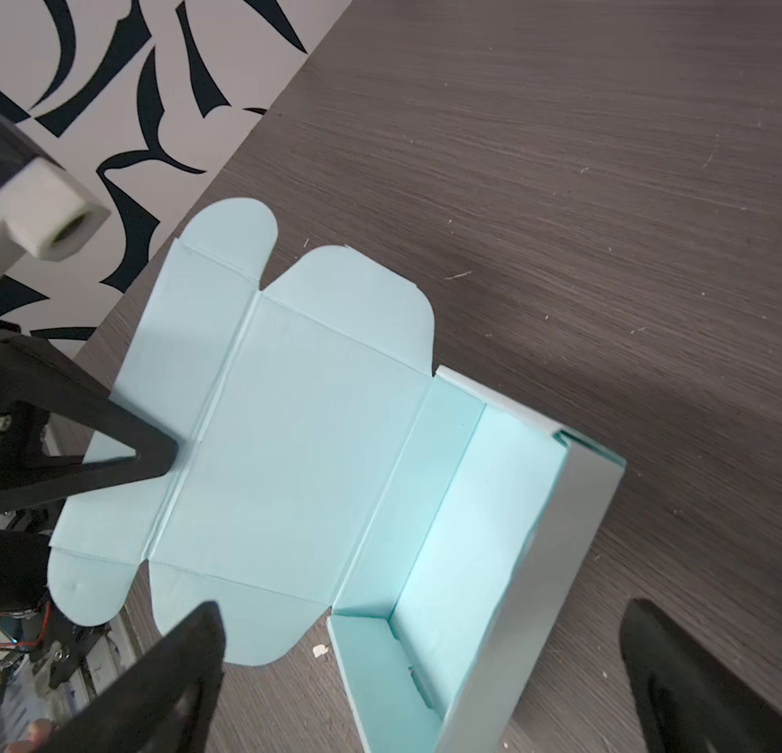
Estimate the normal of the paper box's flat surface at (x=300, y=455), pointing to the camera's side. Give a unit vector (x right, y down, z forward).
x=0.22, y=0.16, z=-0.96
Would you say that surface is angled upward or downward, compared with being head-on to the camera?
downward
